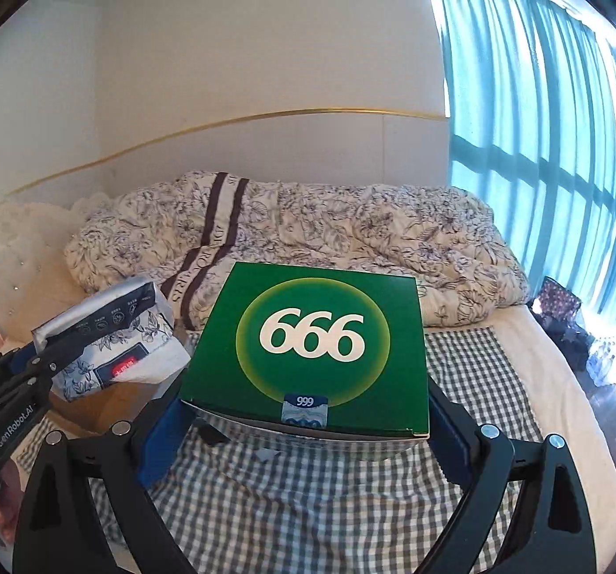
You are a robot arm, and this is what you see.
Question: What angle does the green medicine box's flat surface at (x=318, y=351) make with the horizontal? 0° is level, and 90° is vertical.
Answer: 21°

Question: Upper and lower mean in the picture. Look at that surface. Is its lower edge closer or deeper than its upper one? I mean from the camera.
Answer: closer

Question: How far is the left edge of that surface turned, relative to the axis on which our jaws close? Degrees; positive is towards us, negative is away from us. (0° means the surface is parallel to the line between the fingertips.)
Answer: -3

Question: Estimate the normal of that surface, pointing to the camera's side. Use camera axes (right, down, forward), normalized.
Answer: [-0.05, -0.63, -0.78]

